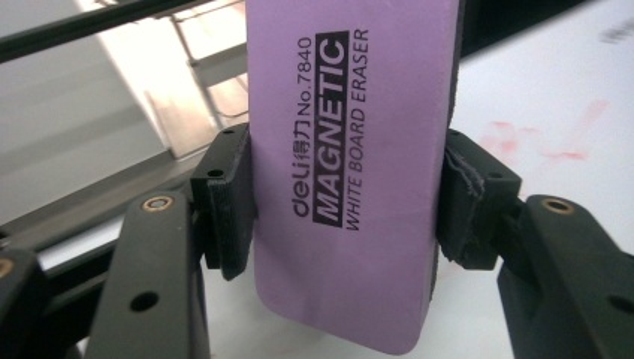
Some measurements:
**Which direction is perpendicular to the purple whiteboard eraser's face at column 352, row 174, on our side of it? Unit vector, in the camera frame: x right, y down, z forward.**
(-0.39, 0.24, -0.89)

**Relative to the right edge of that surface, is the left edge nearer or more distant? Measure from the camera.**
more distant

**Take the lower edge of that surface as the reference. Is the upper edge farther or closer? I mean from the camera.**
closer

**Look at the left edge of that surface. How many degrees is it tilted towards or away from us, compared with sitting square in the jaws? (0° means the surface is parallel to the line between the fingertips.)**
away from us by 23°

